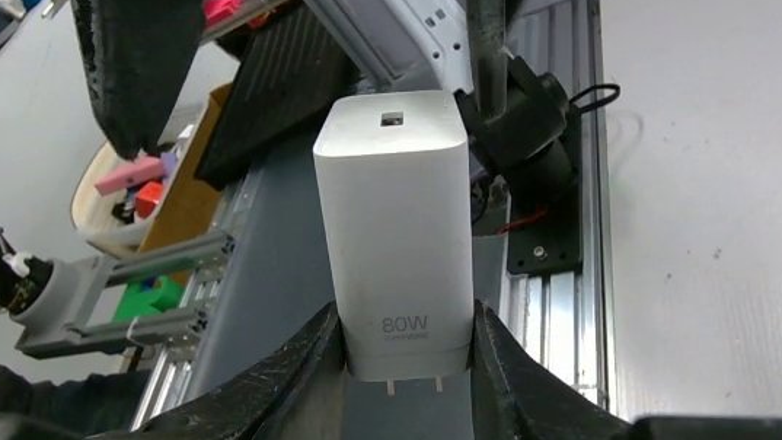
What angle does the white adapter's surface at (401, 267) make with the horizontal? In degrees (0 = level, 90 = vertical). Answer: 69°.
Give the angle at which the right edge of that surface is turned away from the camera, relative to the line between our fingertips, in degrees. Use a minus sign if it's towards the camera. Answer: 3
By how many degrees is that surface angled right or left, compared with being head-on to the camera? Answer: 0°.
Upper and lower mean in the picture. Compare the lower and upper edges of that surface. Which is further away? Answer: The lower edge.
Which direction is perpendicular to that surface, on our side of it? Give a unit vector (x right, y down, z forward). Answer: x=-0.02, y=0.43, z=-0.90
